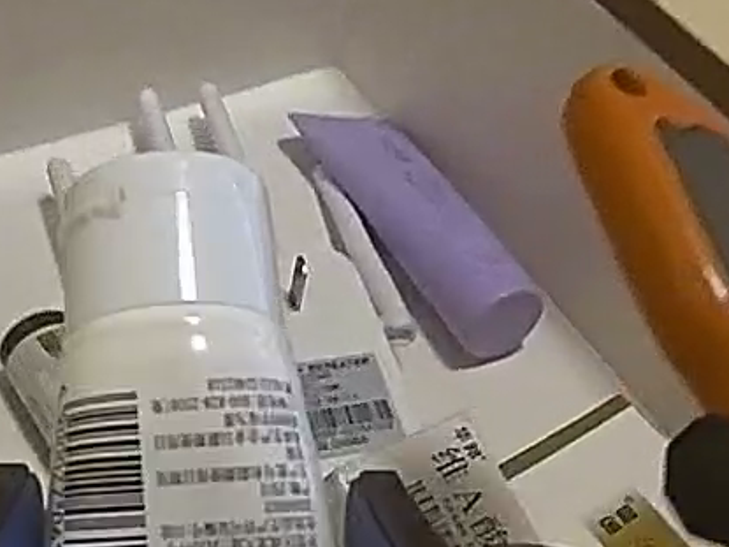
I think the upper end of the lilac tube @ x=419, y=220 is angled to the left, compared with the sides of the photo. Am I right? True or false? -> true
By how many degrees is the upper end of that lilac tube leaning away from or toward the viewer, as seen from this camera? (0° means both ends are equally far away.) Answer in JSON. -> {"direction": "away", "degrees": 38}
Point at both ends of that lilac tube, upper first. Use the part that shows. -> x=315, y=98 and x=521, y=344
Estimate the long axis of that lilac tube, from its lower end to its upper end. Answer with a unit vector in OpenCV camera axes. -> [-0.48, -0.63, 0.61]
